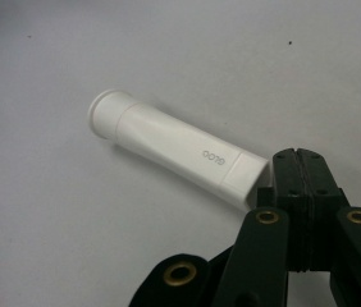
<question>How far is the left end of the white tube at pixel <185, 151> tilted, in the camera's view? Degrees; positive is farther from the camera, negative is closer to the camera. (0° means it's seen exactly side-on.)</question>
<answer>37</answer>
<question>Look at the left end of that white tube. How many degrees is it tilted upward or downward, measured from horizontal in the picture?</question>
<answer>Upward by 26°</answer>
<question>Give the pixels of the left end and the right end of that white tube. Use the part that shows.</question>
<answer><91, 104> and <265, 190></answer>
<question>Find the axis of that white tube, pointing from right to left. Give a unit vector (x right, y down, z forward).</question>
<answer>x=-0.73, y=-0.39, z=0.56</answer>
